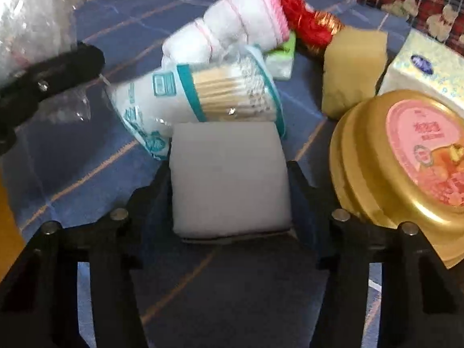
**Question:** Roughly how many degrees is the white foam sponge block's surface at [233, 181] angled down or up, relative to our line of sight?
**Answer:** 20 degrees up

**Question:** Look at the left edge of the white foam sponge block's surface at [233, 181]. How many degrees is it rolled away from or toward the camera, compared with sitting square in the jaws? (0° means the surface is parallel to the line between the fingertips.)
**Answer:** 1 degree away from the camera

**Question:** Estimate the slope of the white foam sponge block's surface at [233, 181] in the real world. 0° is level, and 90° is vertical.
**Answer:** 9 degrees

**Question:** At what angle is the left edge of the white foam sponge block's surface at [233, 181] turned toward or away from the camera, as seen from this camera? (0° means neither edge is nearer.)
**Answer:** 1 degree toward the camera

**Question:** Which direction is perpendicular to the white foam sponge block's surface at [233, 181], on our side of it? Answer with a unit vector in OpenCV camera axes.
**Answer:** (0.01, -0.37, -0.93)

